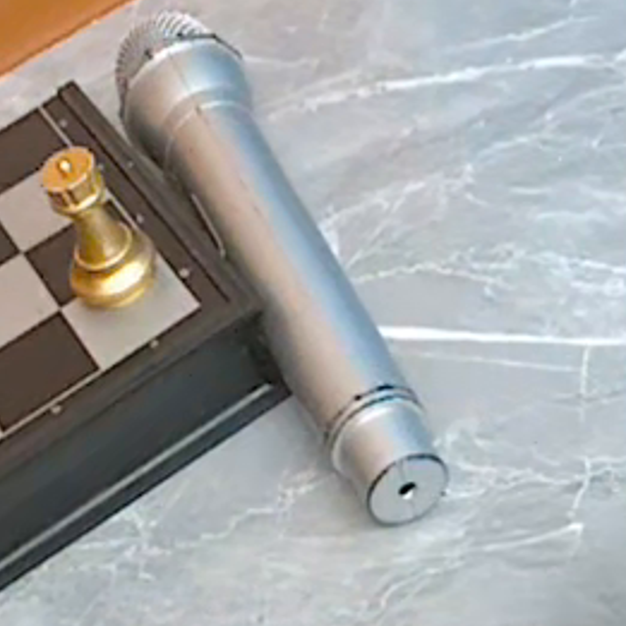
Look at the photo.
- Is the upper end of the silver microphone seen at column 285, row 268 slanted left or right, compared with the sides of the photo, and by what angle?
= 29 degrees left
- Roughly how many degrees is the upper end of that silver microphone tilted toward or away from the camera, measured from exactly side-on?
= 48 degrees away from the camera
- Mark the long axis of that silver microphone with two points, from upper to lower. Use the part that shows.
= column 147, row 16 and column 418, row 512
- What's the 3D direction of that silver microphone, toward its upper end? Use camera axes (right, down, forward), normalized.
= [-0.36, -0.61, 0.71]
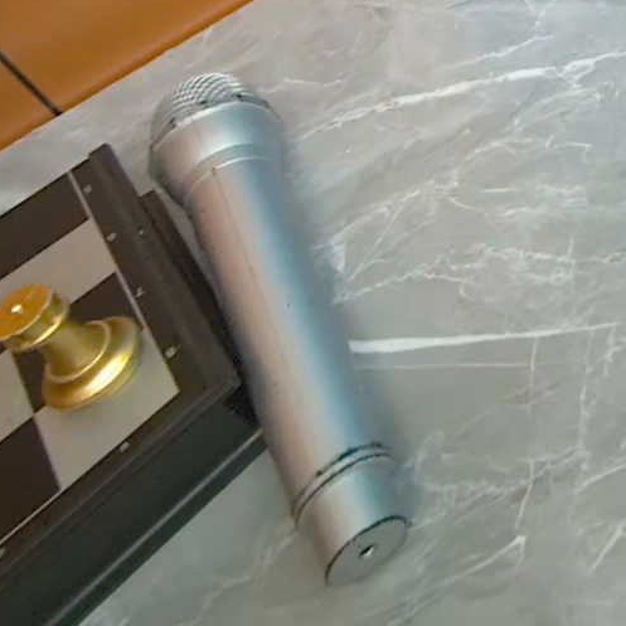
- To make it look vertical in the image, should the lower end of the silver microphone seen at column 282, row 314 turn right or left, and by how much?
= Turn it 19 degrees left
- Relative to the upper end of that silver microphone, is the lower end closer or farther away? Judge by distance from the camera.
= Closer
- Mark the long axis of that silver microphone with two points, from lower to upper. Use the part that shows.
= column 373, row 571 and column 199, row 75
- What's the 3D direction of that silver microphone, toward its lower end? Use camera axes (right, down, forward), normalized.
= [0.34, 0.72, -0.60]
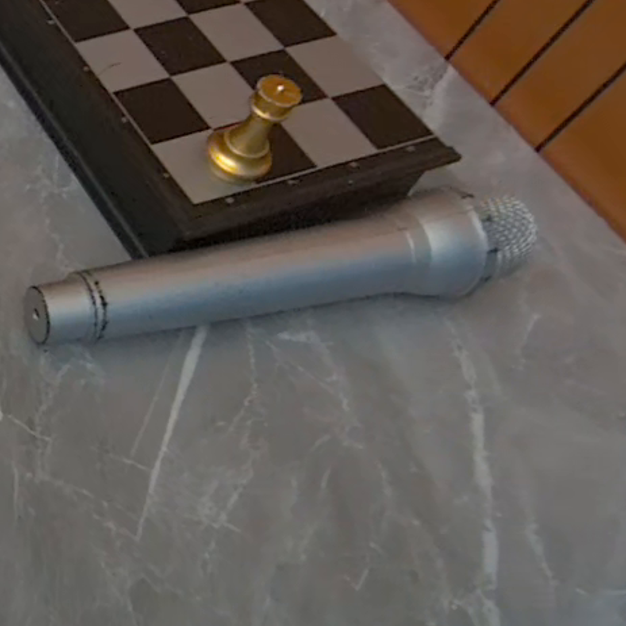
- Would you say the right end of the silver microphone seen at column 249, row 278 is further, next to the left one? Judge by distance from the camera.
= Yes
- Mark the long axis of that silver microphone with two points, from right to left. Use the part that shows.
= column 535, row 227 and column 25, row 317
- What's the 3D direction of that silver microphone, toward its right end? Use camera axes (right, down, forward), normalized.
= [0.79, -0.17, 0.58]
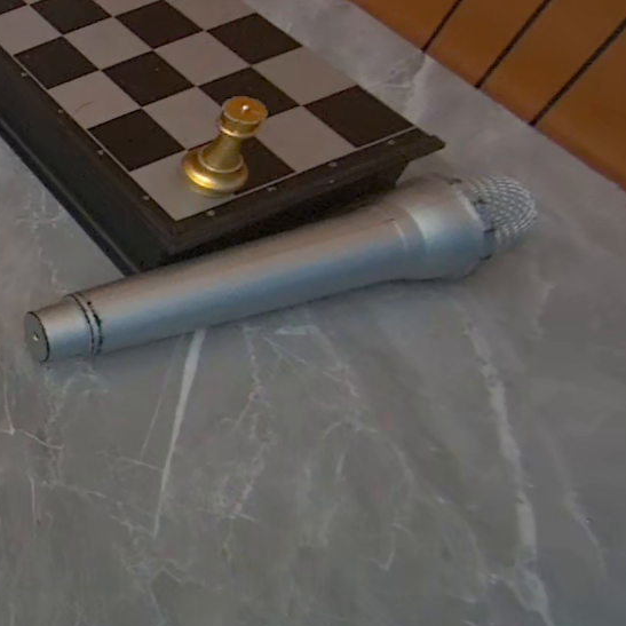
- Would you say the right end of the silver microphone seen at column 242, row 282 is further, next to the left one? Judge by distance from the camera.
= Yes
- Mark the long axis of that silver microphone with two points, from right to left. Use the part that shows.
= column 533, row 200 and column 29, row 342
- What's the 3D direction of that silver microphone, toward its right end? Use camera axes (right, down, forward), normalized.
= [0.78, -0.28, 0.56]
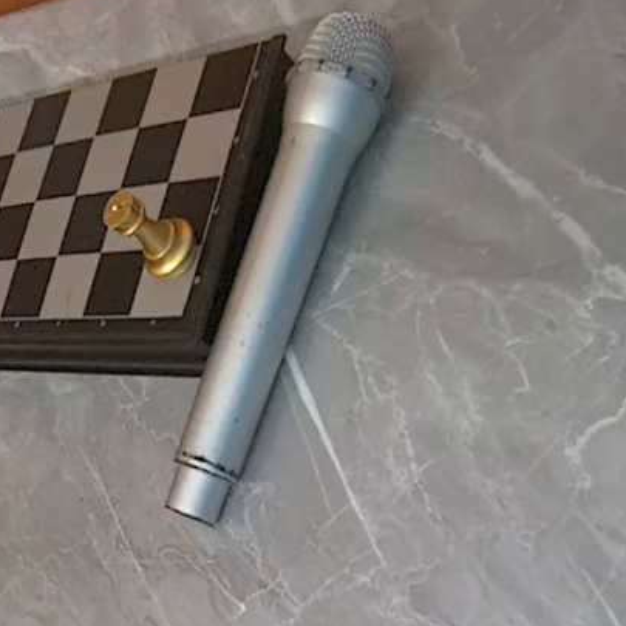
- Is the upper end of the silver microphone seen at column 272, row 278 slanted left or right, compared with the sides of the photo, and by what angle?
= 19 degrees right
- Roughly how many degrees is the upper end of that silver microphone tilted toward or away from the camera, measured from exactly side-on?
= 13 degrees away from the camera
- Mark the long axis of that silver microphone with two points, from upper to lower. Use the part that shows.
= column 363, row 14 and column 190, row 518
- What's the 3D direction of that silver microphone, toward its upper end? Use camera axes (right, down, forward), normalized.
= [0.32, -0.92, 0.21]
